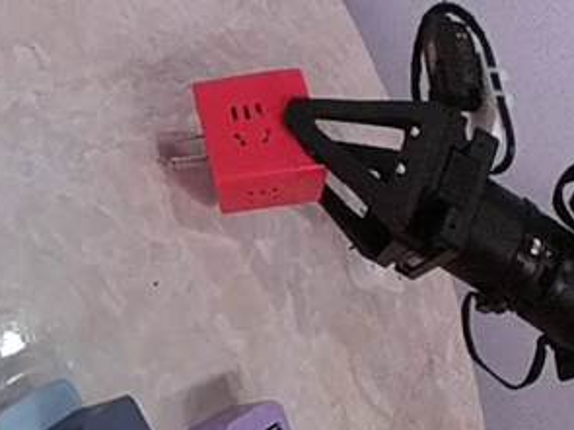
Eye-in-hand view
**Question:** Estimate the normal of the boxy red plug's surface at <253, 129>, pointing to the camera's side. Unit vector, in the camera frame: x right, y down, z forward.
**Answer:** [0.04, -0.26, -0.96]

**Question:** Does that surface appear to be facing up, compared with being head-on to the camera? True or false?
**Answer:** true

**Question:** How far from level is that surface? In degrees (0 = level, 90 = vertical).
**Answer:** 48 degrees

